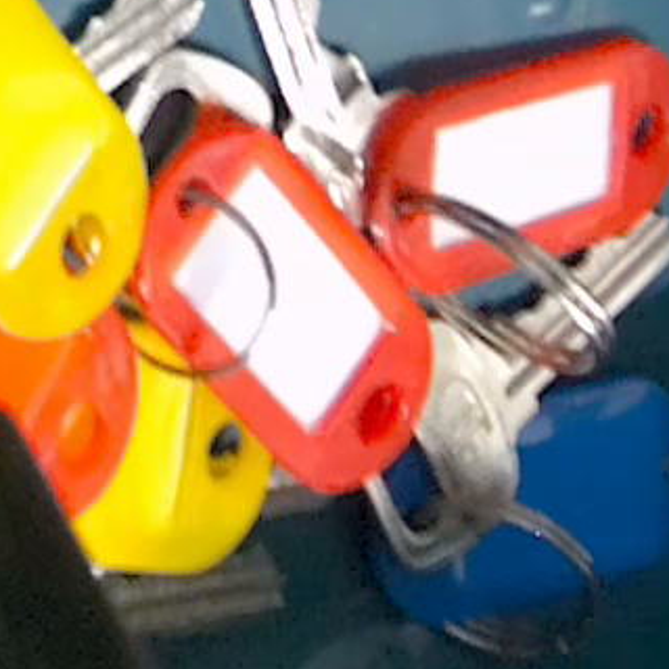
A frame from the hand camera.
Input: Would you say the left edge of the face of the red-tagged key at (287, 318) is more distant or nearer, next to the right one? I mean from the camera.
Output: nearer
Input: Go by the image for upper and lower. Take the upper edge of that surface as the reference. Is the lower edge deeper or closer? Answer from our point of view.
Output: deeper
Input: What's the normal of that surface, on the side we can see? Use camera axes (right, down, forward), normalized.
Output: x=0.66, y=0.40, z=-0.64
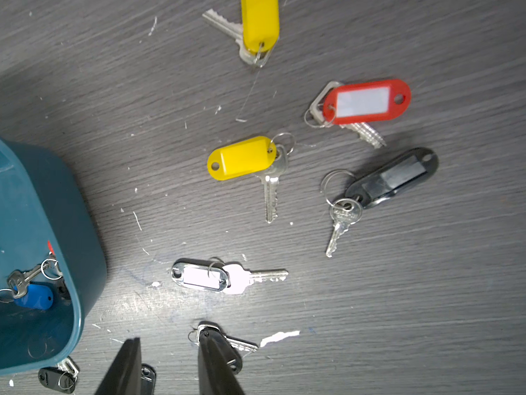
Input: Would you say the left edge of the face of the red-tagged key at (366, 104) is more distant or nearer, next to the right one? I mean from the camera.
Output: nearer
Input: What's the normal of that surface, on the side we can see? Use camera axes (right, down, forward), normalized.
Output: x=0.14, y=0.18, z=-0.97
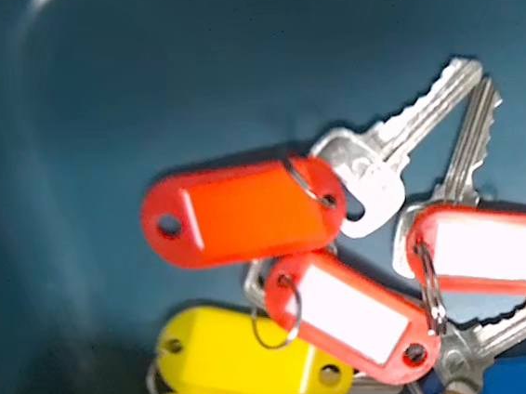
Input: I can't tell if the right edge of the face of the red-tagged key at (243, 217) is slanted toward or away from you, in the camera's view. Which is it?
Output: toward me
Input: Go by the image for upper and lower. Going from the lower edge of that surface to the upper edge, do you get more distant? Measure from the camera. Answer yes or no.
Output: no
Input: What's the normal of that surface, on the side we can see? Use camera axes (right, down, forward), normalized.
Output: x=-0.20, y=0.22, z=-0.96
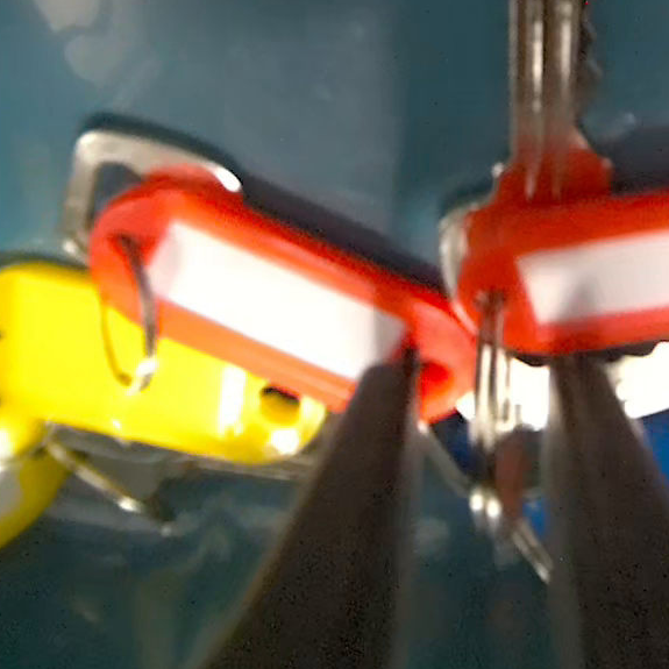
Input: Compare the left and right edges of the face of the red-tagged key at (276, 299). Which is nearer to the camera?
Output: the right edge
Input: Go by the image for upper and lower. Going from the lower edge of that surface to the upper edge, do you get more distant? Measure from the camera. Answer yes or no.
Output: no
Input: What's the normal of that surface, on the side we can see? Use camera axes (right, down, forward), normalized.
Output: x=-0.18, y=0.72, z=-0.66
